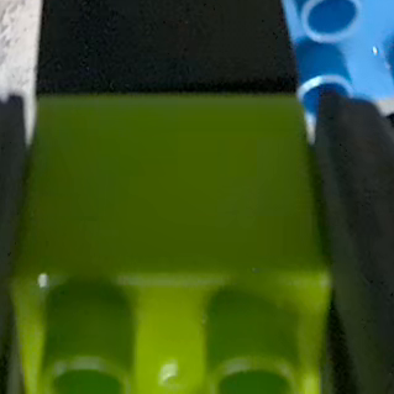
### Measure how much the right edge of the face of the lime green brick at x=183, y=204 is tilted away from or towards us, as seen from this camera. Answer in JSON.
{"direction": "away", "degrees": 1}

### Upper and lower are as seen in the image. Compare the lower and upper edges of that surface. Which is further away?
upper

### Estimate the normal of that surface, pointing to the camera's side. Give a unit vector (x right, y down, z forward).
(0.03, -0.55, -0.84)

